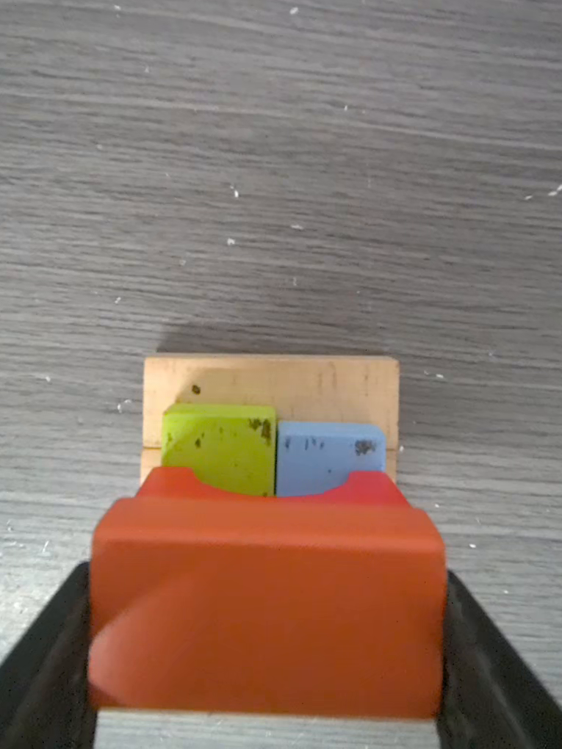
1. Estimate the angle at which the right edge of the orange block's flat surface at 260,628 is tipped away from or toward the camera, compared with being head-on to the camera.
3 deg toward the camera
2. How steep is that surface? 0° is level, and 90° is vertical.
3 deg
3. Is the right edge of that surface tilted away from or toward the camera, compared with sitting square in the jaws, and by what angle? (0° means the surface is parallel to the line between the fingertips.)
0 deg
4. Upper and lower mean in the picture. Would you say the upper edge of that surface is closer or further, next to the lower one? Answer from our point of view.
closer
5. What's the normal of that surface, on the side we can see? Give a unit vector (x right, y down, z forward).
(-0.01, 0.09, -1.00)
